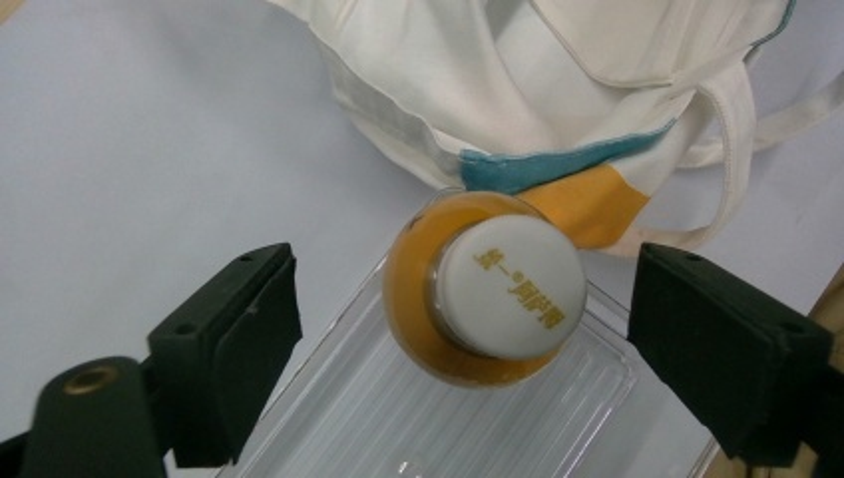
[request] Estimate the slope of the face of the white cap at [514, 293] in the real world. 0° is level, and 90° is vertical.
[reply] 1 degree
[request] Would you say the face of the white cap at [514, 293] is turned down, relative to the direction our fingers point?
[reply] no
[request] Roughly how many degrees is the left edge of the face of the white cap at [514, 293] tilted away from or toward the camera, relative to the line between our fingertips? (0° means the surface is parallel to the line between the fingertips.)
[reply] 1 degree toward the camera
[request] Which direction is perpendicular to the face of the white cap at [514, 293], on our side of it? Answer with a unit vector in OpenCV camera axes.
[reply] [0.02, -0.11, -0.99]
